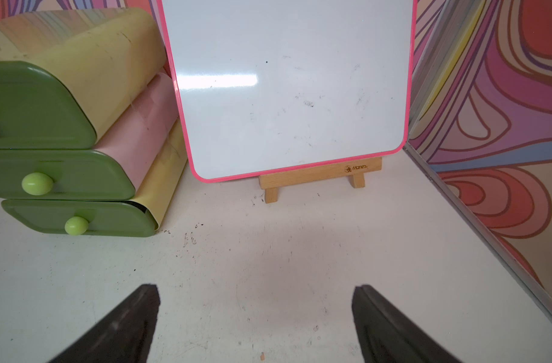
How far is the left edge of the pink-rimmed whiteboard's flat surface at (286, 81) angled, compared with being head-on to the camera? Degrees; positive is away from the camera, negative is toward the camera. -15
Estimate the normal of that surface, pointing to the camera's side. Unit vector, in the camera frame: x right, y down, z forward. [0.21, 0.28, -0.94]
